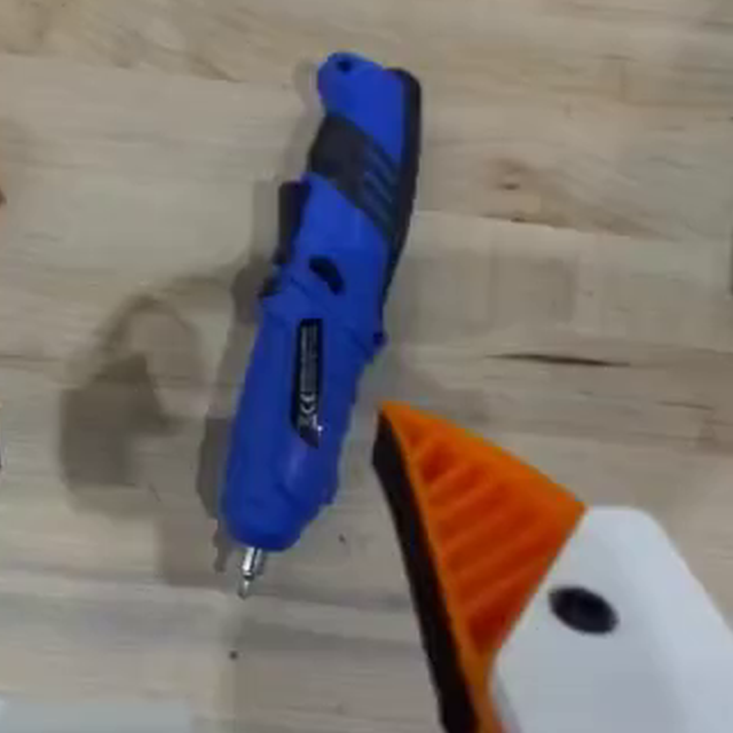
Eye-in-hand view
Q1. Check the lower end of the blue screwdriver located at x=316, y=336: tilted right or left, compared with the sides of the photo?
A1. left

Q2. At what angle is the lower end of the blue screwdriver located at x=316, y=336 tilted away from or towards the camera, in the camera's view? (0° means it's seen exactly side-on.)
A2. 5 degrees towards

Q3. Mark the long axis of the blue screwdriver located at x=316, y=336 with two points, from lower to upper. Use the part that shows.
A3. x=249, y=598 and x=386, y=59

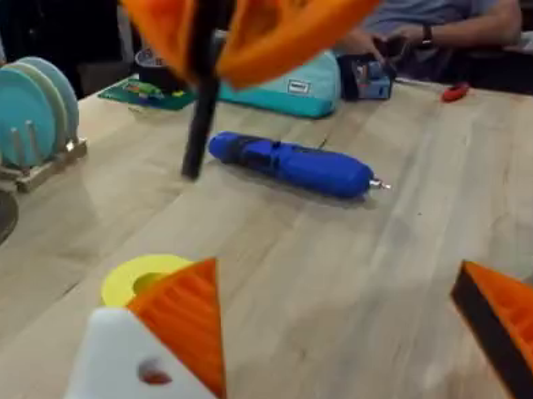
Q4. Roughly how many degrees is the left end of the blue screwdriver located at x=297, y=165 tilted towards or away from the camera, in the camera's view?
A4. 26 degrees away

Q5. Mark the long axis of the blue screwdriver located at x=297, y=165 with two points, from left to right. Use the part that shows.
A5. x=209, y=142 and x=388, y=189

